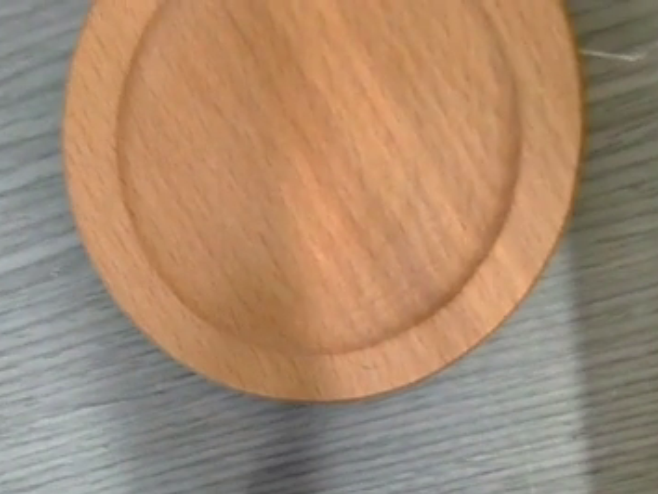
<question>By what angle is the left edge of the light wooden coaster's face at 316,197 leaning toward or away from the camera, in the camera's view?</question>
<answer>1 degree away</answer>
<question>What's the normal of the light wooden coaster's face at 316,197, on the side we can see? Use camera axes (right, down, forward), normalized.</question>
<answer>x=0.00, y=0.03, z=-1.00</answer>
